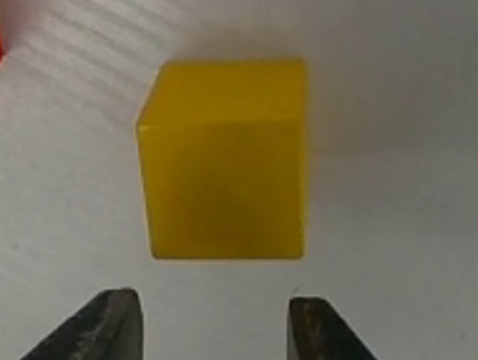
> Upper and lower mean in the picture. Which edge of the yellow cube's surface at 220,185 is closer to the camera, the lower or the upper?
the upper edge
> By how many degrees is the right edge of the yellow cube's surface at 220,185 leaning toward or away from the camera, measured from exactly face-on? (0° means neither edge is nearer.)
toward the camera by 6°
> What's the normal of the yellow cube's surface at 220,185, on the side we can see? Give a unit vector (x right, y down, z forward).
(-0.08, 0.45, -0.89)
